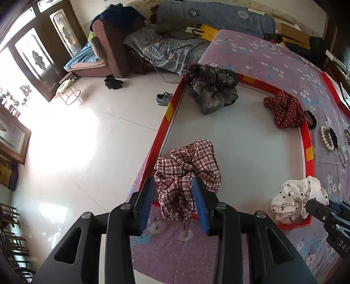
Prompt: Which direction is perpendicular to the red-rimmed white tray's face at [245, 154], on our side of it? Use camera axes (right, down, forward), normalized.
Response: x=-0.06, y=-0.43, z=-0.90

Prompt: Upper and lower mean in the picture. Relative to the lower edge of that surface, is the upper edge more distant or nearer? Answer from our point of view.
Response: More distant.

